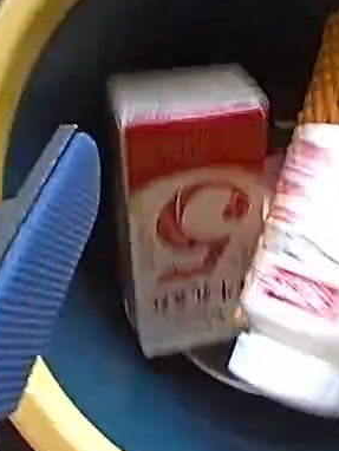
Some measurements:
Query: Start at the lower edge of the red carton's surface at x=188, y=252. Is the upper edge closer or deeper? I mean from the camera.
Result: Closer.
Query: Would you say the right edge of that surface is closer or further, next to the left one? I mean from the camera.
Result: Further.
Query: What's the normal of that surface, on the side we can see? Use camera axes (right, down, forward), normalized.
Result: [0.24, 0.40, -0.88]
